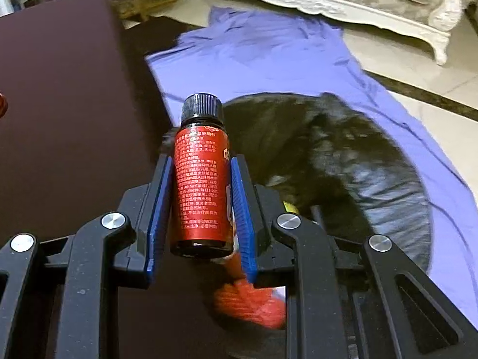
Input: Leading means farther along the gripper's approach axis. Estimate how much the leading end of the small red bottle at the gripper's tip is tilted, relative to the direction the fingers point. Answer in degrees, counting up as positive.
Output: 31
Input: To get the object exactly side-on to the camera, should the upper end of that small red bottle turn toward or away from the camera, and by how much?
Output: turn it 30 degrees toward the camera
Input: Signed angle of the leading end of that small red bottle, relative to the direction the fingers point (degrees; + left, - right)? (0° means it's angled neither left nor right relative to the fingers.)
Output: 0
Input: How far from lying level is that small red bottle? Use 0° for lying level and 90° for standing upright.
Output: 5 degrees
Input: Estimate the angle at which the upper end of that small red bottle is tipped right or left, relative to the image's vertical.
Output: 0 degrees
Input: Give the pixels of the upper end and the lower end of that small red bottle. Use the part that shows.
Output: 202,93 and 202,258
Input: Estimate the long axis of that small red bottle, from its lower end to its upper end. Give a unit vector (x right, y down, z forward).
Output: [-0.07, -0.89, 0.45]
